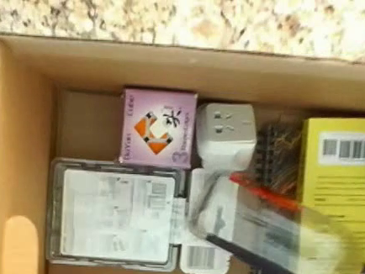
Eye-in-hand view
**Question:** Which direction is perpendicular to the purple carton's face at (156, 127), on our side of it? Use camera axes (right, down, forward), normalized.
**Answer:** [0.08, -0.03, -1.00]

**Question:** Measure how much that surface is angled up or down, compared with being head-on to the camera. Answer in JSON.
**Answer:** {"direction": "up", "degrees": 3}

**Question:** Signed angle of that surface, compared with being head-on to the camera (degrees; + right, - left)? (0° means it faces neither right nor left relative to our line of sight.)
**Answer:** 2

